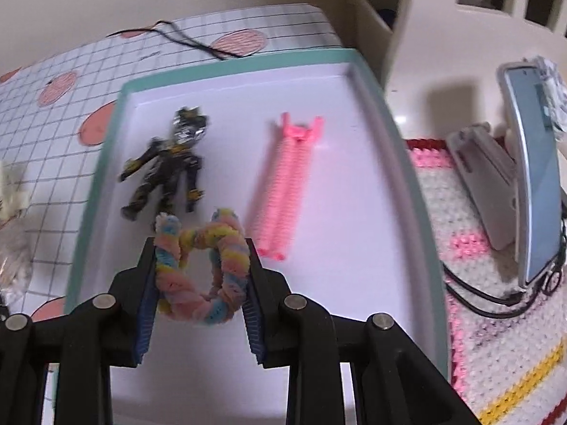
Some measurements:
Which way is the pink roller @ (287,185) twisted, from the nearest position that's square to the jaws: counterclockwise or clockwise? Clockwise
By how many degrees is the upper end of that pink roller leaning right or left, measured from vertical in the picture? 15 degrees right
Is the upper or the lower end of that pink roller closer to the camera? Lower
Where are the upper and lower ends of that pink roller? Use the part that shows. (305,113) and (266,257)
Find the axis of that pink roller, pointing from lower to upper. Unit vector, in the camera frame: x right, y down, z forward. [0.25, -0.88, 0.41]
